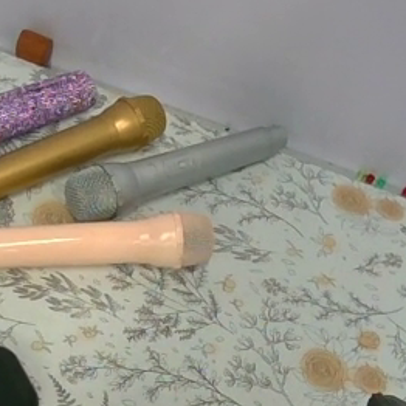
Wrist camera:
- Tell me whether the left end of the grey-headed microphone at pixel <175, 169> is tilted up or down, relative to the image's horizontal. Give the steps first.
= Ends: left <66, 202>; right <286, 135>
Result: Down
